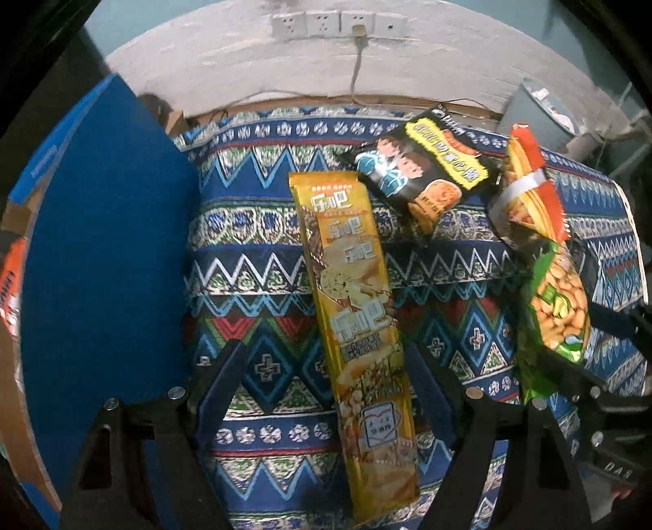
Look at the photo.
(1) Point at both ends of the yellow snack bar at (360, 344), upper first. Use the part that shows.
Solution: (324, 165) and (387, 519)
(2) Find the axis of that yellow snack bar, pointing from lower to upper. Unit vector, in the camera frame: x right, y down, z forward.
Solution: (-0.17, -0.95, 0.25)
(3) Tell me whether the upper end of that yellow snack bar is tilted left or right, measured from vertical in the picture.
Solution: Left
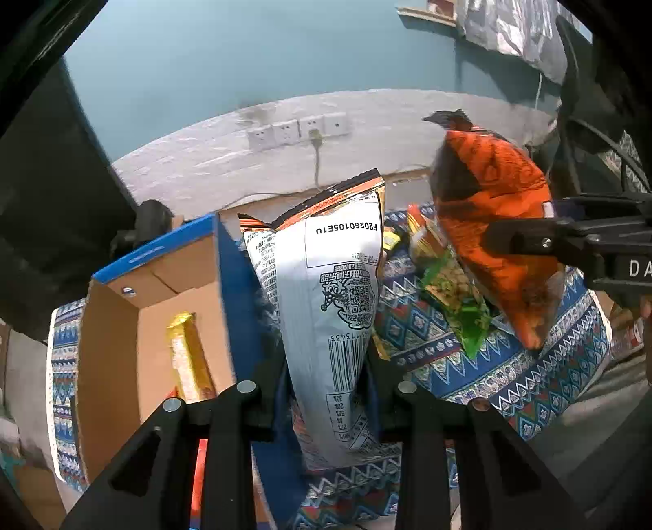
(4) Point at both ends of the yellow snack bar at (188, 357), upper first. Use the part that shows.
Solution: (180, 313) and (199, 401)
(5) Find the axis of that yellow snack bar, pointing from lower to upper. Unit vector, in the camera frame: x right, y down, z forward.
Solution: (-0.45, -0.69, 0.57)
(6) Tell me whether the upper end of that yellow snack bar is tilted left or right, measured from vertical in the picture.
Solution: Left
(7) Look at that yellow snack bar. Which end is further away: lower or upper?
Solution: The upper end
